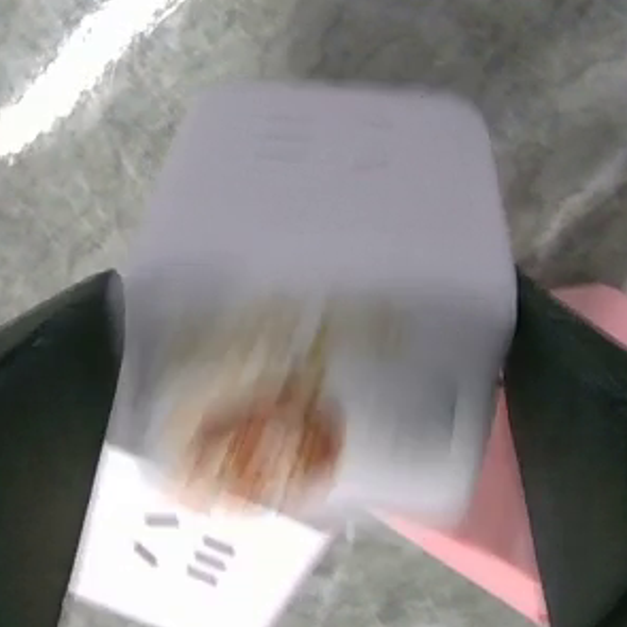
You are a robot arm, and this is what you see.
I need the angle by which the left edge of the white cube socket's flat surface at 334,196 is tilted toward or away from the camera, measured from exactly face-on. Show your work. Normal (right, down, forward): [0.04, -0.70, -0.72]
Result: Toward by 5°
